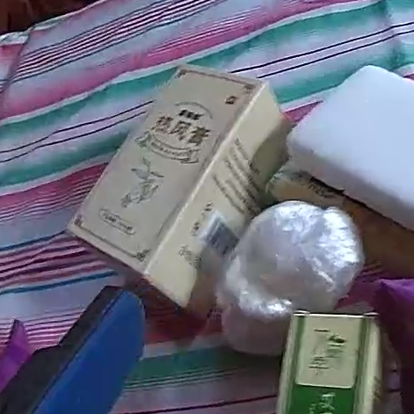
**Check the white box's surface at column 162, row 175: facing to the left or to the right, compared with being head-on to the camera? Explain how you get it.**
Normal (right, down, forward): (-0.45, -0.47, -0.76)
Result: left

